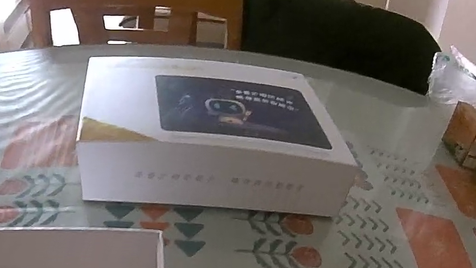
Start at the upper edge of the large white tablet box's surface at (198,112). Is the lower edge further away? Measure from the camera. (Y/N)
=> N
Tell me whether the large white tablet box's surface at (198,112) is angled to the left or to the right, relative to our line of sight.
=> To the right
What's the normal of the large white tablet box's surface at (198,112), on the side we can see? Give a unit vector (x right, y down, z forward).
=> (0.18, -0.82, -0.54)
